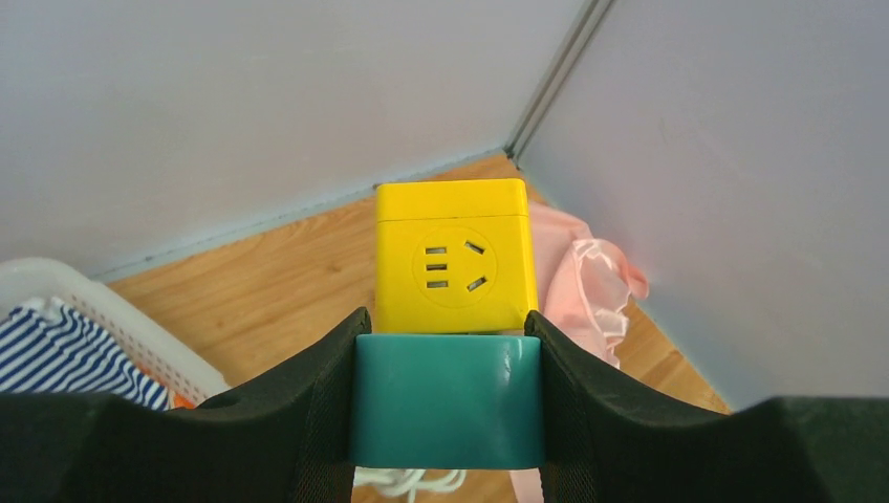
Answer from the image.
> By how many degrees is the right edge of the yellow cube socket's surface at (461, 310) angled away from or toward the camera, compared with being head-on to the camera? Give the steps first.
Normal (right, down, forward): (0.02, -0.60, -0.80)
Result: Away by 4 deg
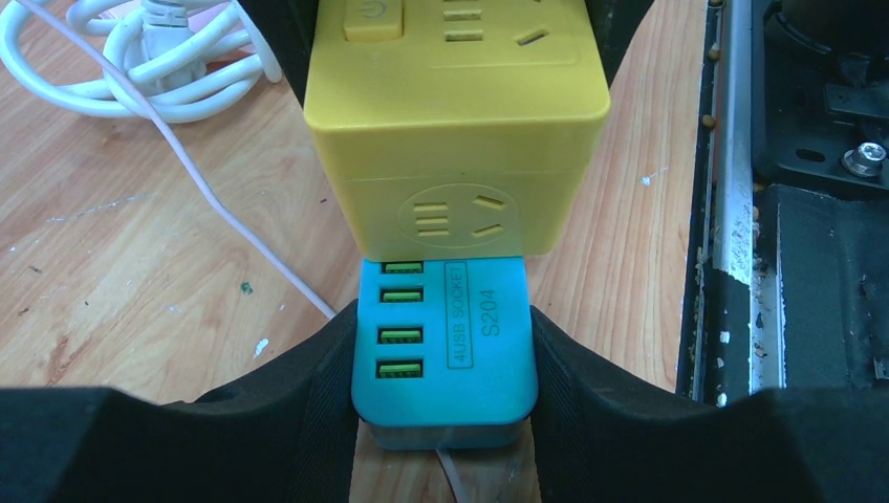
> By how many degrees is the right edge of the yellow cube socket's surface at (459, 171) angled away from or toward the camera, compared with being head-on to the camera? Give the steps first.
Normal (right, down, forward): (0.03, 0.87, -0.49)
Result: Away by 4 deg
